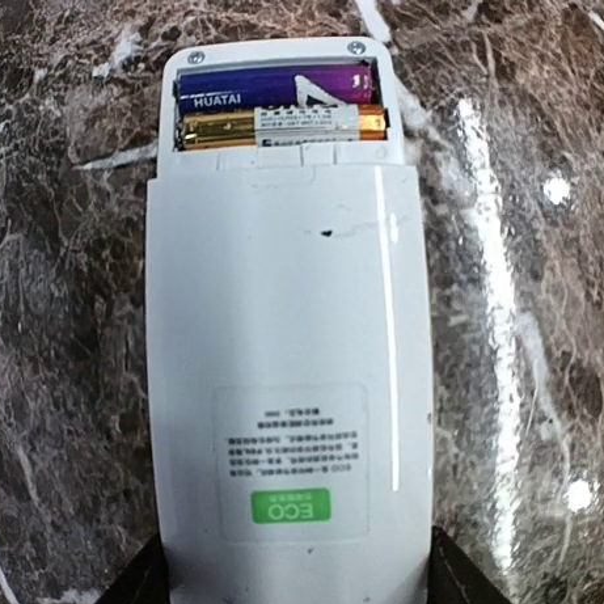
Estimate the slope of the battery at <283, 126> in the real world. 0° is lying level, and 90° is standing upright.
1 degree
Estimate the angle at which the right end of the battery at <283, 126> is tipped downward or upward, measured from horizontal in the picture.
Up by 4 degrees
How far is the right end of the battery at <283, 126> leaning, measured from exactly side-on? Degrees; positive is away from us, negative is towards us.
-9
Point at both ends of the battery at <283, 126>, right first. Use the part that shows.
<386, 123> and <180, 137>
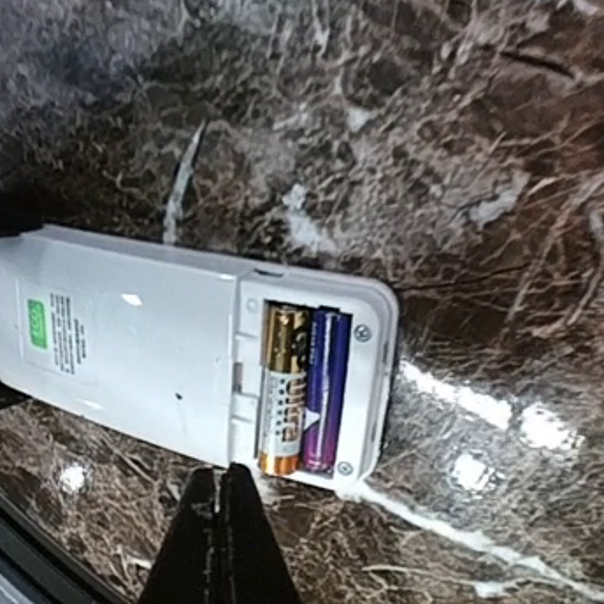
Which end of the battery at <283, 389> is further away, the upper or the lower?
Lower
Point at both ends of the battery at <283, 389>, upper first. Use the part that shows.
<289, 303> and <276, 474>
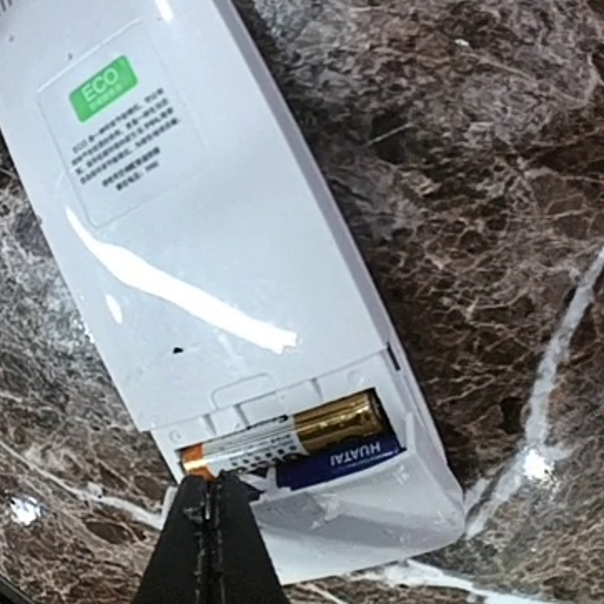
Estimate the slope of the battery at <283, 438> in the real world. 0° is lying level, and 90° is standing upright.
1 degree
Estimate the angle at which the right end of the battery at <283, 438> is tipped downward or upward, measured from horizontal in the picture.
Up by 17 degrees
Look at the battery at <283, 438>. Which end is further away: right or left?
Left
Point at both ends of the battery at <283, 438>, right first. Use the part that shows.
<382, 406> and <182, 466>
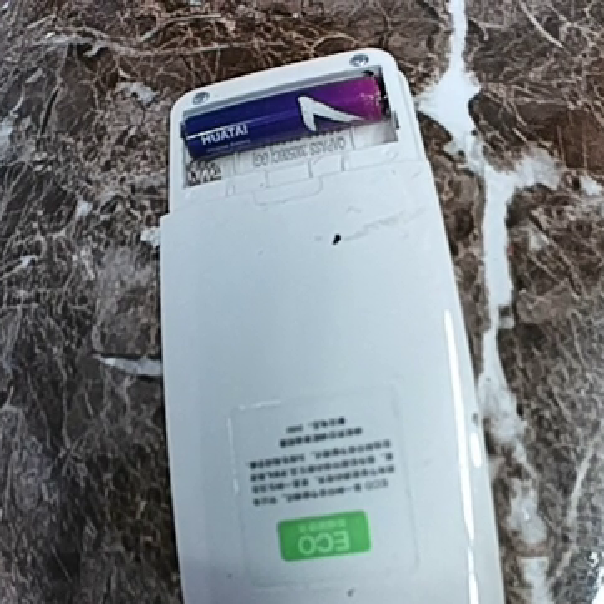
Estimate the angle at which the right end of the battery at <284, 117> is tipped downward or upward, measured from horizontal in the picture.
Up by 14 degrees
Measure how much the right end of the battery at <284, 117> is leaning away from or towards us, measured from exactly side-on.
Towards by 7 degrees
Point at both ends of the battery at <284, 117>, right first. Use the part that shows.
<384, 94> and <185, 145>
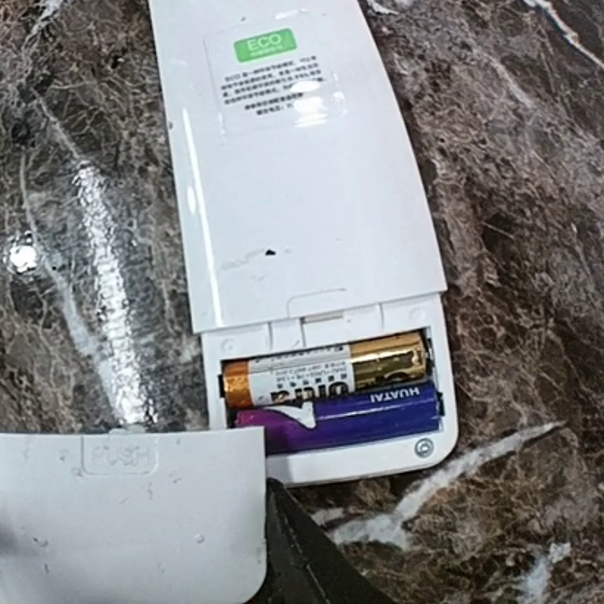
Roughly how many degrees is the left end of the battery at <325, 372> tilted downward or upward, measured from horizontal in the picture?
Down by 9 degrees
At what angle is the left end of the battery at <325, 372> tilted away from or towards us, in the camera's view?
Towards by 4 degrees
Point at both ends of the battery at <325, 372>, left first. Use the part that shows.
<224, 386> and <426, 354>
